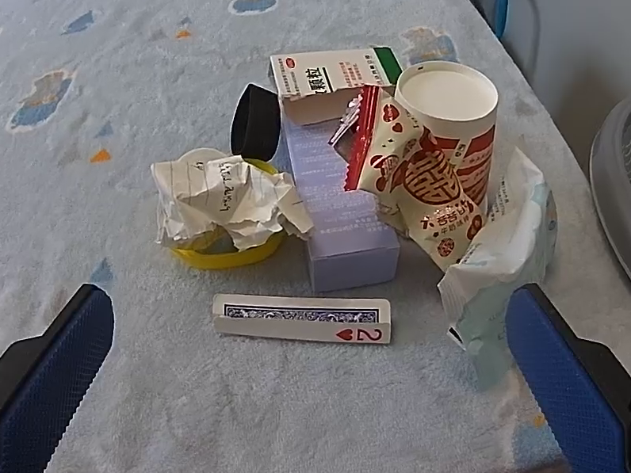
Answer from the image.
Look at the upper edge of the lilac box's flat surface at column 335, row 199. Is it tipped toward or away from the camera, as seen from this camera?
Away
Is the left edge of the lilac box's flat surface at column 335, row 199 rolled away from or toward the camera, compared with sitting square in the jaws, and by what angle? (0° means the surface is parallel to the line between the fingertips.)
Away by 3 deg
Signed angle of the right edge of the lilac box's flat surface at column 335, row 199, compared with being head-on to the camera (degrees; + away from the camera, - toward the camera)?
0
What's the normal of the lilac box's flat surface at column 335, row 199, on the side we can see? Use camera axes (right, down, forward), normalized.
[-0.03, -0.61, -0.79]
